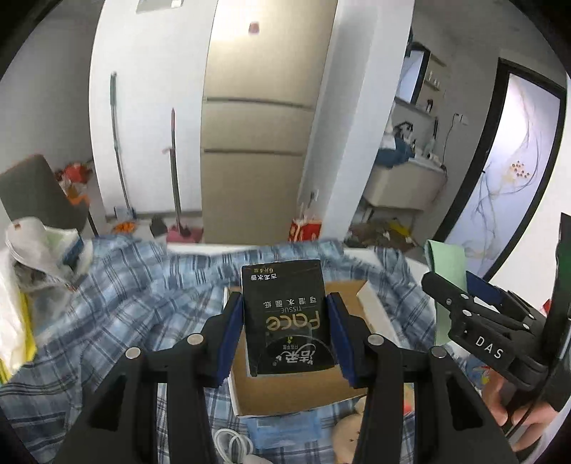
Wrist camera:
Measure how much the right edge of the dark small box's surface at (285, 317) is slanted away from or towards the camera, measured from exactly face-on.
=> 4 degrees towards the camera
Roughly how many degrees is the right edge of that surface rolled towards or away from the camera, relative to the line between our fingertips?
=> 4 degrees towards the camera
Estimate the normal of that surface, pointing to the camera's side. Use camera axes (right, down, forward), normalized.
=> (-0.06, -0.47, -0.88)
